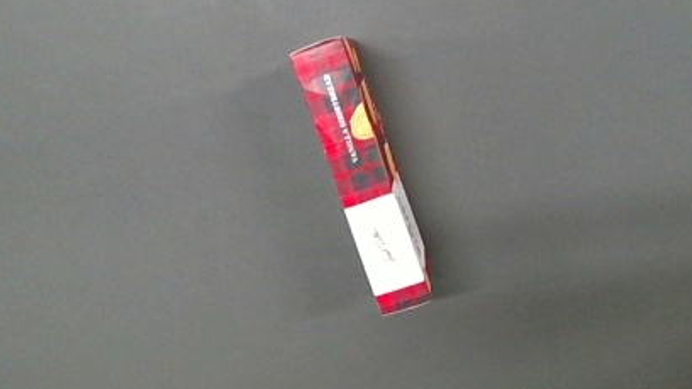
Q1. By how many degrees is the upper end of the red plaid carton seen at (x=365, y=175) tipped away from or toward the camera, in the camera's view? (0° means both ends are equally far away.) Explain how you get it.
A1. Ends: upper (x=317, y=43); lower (x=413, y=307)
Axis, lower to upper (right, down, forward): [-0.34, -0.93, -0.15]
Result: 8 deg toward

